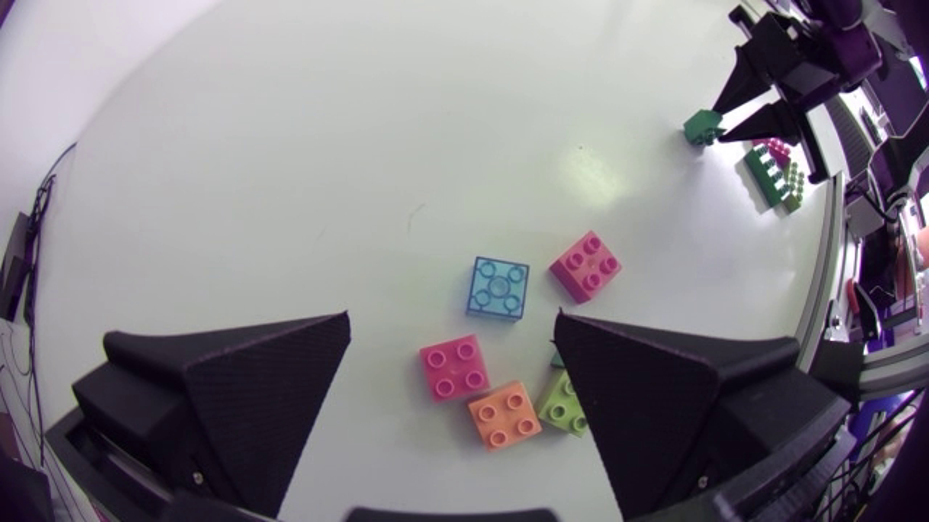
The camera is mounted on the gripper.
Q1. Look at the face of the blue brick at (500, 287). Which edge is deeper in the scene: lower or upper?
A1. The upper edge

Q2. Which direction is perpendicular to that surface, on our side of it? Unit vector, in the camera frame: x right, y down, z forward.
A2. x=0.04, y=-0.30, z=-0.95

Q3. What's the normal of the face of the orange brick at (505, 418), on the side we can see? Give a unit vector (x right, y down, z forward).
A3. x=0.05, y=-0.25, z=-0.97

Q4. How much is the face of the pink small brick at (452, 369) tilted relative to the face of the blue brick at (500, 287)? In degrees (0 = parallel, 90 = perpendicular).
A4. 2 degrees

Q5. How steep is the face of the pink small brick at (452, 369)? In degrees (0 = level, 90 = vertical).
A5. 2 degrees

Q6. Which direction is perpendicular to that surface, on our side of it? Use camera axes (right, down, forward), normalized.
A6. x=0.02, y=-0.29, z=-0.96

